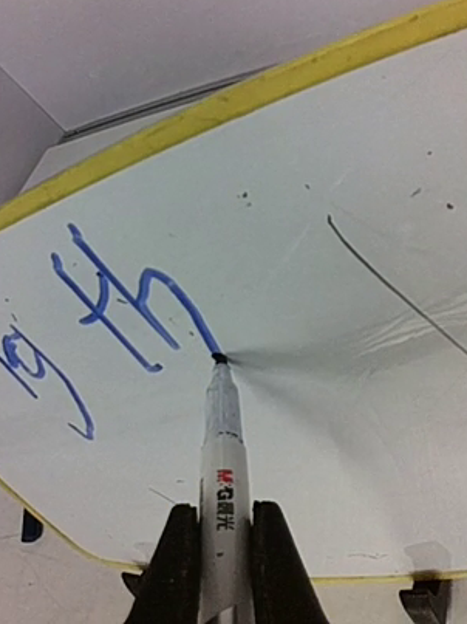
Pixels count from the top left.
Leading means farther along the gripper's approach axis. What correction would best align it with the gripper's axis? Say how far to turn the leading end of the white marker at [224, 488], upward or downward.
turn it 8 degrees upward
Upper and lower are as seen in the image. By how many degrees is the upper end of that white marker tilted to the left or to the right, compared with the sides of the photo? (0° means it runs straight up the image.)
1 degree to the left
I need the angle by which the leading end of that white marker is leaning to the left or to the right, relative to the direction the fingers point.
1 degree to the left
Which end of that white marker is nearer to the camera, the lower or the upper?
the lower end
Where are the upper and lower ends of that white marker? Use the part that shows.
[223, 353] and [226, 623]
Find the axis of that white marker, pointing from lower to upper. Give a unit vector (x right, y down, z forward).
(-0.02, -0.42, 0.91)
